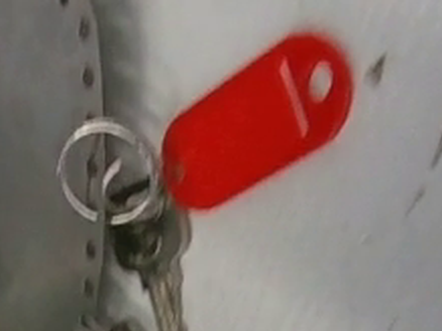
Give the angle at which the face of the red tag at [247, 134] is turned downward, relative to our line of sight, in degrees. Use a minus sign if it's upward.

5

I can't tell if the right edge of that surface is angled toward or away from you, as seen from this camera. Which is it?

toward me

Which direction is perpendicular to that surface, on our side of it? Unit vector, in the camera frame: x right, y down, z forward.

[-0.60, 0.10, -0.79]

